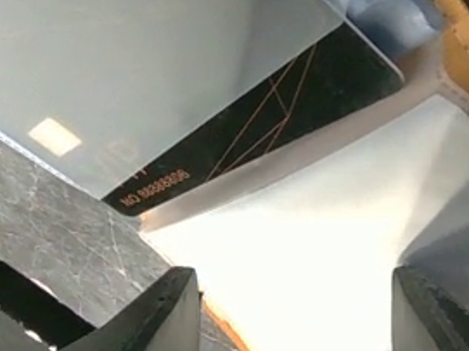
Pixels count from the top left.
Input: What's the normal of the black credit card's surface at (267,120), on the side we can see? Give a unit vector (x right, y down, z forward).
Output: [-0.47, 0.62, -0.63]
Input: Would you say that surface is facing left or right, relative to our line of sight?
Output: left
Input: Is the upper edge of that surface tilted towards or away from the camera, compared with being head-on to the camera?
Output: towards
